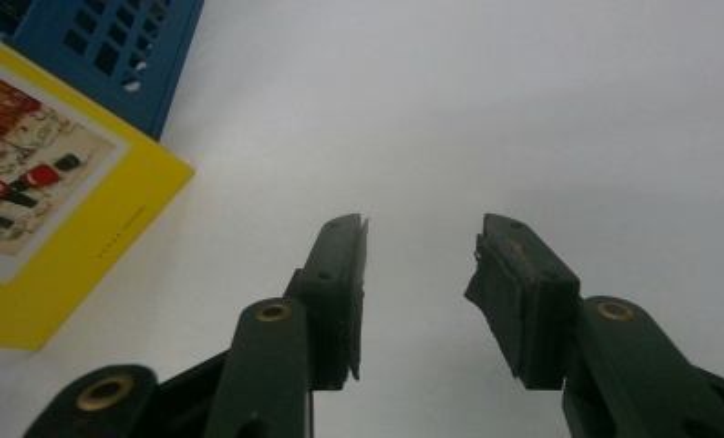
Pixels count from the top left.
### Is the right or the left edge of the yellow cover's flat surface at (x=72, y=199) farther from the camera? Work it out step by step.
Normal (right, down, forward): (0.63, 0.53, -0.57)
Result: the right edge

